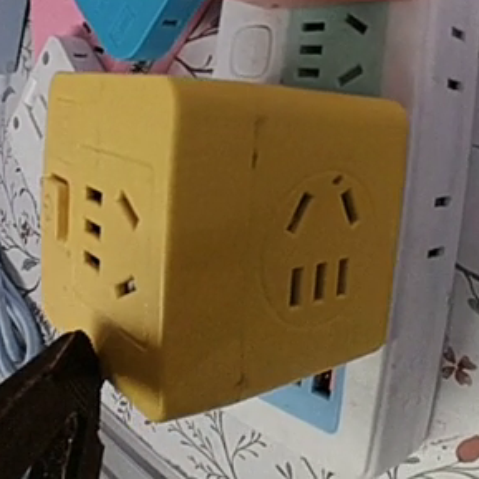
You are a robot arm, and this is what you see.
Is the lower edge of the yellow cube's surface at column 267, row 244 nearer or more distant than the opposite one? More distant.
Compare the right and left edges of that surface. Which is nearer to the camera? The left edge.
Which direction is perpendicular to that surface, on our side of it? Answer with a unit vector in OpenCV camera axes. [0.62, 0.23, -0.75]
